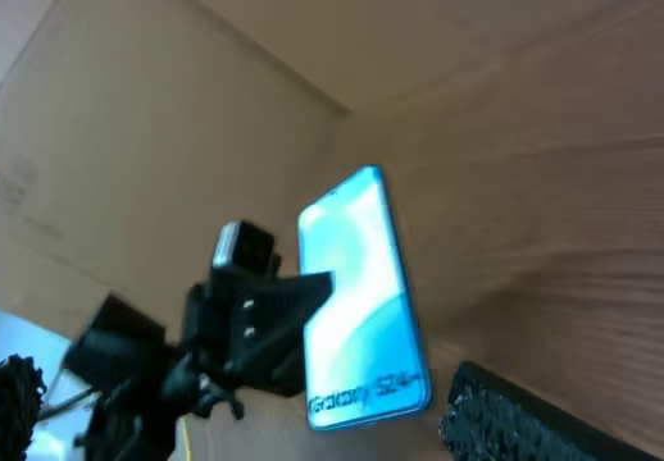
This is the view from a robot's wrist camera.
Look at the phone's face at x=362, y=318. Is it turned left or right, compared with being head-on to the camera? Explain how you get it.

Normal (right, down, forward): x=-0.66, y=-0.37, z=-0.65
Result: left

